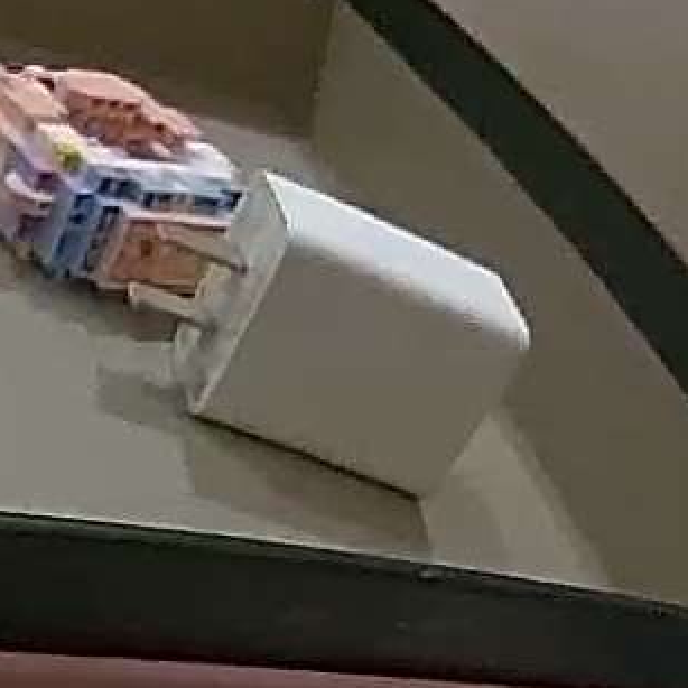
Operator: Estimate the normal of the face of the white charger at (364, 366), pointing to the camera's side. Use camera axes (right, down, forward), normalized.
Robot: (0.24, 0.57, -0.79)
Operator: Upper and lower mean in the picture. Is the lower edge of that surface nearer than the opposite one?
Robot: no
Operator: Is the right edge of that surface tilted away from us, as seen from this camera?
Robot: yes
